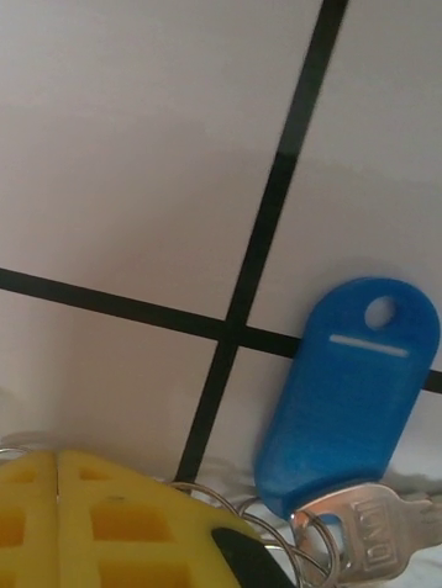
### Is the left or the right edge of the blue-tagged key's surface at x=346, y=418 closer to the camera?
left

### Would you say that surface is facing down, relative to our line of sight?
yes

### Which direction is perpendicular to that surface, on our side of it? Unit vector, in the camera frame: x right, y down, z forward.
[0.15, 0.23, -0.96]

